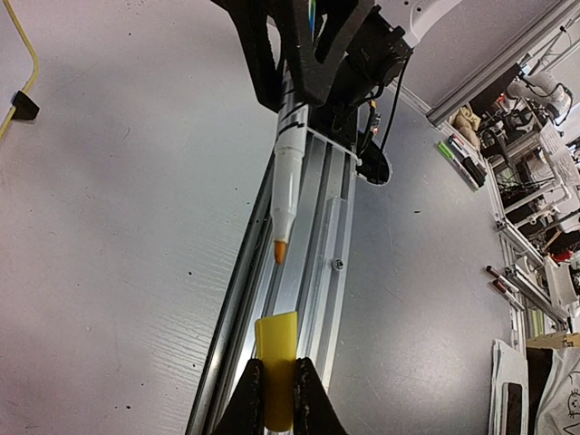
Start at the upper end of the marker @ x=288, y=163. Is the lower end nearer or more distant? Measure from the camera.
nearer
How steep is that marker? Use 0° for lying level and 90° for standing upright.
19°
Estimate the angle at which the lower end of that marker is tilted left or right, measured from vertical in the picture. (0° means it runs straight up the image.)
left by 5°
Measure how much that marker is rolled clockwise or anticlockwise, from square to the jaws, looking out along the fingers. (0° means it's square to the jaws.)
clockwise by 7°
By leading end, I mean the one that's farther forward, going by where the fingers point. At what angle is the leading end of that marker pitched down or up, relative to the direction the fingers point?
up by 54°
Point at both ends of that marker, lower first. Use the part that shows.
x=279, y=264 and x=297, y=63
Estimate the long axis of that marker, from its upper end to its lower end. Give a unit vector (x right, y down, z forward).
(-0.09, 0.98, -0.16)
